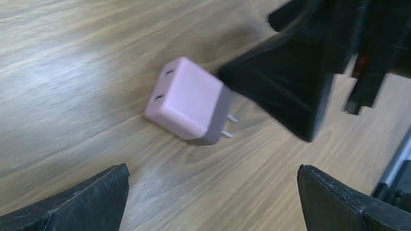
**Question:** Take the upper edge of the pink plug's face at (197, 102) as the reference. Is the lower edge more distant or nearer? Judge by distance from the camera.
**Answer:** nearer

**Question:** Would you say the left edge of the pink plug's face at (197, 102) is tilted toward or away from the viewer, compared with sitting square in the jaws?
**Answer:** toward

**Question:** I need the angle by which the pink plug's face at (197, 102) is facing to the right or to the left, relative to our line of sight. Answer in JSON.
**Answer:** {"direction": "right", "degrees": 36}

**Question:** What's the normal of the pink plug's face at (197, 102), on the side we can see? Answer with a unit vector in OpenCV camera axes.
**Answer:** (0.60, -0.11, -0.79)

